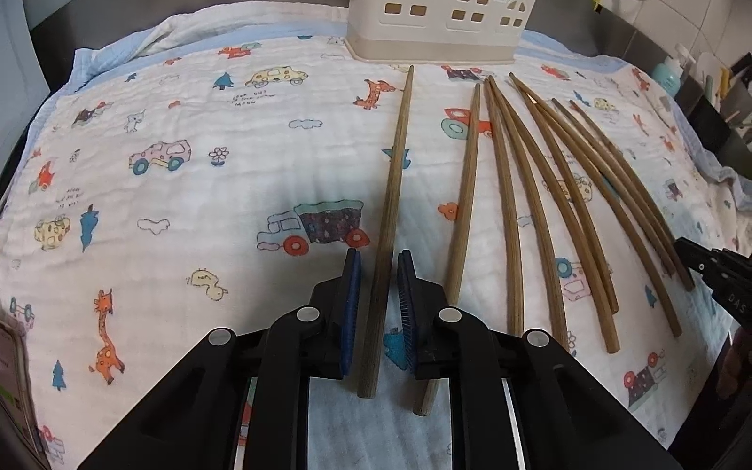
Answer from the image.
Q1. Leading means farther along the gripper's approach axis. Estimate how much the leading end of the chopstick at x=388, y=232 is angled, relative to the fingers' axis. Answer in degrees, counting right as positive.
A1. 10

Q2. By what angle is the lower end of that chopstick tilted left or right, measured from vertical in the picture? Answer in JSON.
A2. {"direction": "left", "degrees": 8}

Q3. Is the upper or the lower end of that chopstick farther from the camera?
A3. The upper end.

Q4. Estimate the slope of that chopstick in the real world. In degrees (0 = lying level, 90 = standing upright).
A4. 1°.

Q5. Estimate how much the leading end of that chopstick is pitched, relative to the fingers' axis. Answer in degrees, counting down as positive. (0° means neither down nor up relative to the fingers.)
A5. -37

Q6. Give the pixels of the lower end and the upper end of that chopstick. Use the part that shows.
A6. x=363, y=398 and x=409, y=65

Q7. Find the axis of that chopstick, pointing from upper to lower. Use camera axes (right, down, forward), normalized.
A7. x=-0.14, y=0.87, z=-0.47

